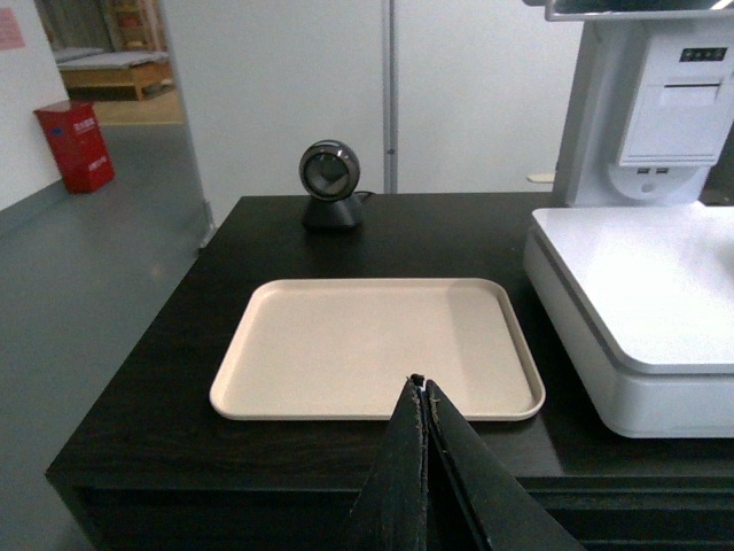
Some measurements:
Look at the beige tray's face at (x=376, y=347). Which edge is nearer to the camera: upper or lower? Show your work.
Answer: Normal (right, down, forward): [-0.05, -0.86, -0.51]
Result: lower
